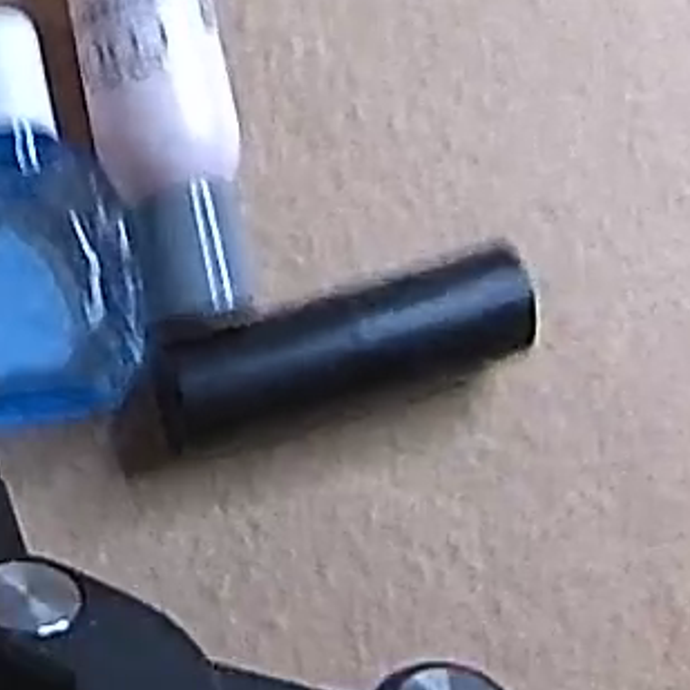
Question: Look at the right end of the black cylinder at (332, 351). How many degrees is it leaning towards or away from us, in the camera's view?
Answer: away from us by 18 degrees

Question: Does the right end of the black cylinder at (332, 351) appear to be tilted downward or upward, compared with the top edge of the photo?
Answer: upward

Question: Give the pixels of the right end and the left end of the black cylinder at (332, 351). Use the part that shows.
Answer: (534, 287) and (126, 407)

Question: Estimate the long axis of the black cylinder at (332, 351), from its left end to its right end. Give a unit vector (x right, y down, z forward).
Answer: [0.92, -0.24, 0.31]

